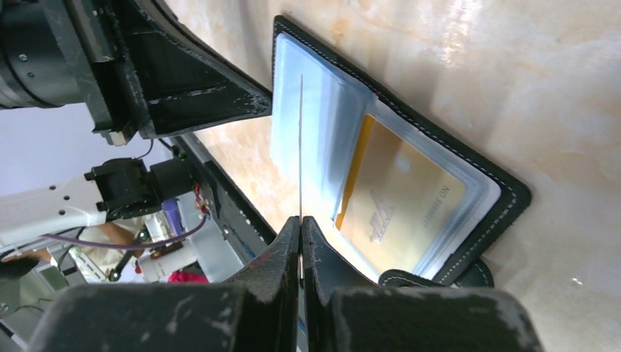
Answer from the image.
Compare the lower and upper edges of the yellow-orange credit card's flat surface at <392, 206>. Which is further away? Lower.
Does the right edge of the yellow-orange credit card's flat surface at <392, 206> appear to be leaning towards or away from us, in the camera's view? Towards.
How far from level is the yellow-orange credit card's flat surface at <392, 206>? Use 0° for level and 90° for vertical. 2 degrees.
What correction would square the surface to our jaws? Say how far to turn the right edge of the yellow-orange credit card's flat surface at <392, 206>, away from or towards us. Turn it 53 degrees away from us.
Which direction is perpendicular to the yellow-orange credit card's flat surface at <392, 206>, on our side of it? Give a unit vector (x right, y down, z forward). (-0.79, 0.37, -0.49)
